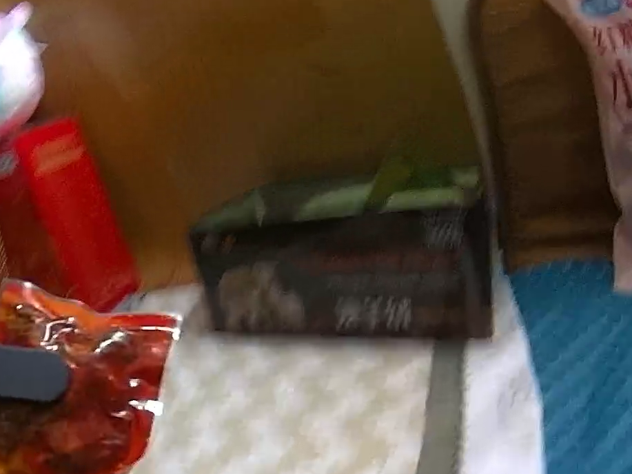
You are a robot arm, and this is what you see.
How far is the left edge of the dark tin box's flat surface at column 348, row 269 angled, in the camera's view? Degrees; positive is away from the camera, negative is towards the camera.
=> 15
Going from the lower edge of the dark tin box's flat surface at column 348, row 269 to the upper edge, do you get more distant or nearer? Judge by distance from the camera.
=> nearer
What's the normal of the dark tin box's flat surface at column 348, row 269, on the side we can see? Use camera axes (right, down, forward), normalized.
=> (-0.30, 0.26, -0.92)
